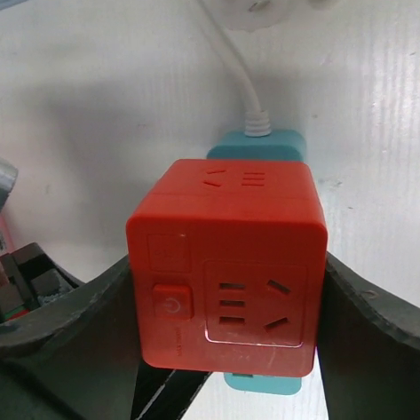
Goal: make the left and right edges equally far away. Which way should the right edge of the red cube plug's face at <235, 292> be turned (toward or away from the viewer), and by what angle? turn it away from the viewer by 7 degrees
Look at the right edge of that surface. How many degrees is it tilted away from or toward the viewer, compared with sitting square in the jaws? toward the viewer by 6 degrees
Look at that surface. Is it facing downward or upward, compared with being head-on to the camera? downward
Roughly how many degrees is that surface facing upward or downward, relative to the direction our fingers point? upward by 29 degrees
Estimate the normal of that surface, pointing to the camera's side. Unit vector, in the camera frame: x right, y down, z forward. x=-0.17, y=0.36, z=-0.92
